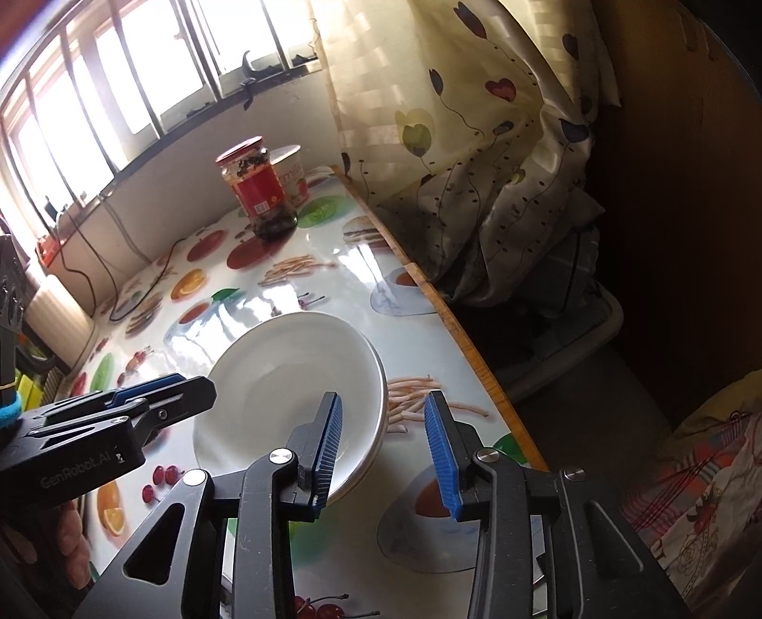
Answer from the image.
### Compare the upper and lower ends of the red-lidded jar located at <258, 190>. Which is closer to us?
the upper end

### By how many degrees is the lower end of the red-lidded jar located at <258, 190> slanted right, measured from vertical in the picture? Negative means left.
24

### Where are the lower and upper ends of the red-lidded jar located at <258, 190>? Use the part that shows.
<279, 237> and <238, 144>

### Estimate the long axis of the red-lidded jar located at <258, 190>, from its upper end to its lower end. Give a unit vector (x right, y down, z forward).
(0.21, 0.68, 0.70)

